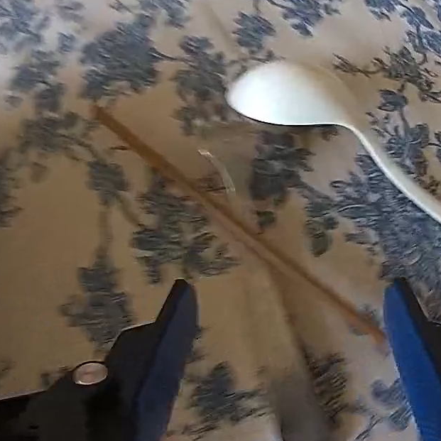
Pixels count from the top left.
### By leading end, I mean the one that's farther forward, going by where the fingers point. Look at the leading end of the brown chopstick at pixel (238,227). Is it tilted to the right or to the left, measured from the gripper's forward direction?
left

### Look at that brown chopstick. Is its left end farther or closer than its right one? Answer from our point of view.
farther

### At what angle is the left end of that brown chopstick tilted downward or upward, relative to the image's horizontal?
up by 38 deg

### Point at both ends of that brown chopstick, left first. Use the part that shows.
(93,109) and (388,339)

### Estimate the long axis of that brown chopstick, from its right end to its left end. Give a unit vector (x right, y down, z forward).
(-0.74, -0.58, 0.34)

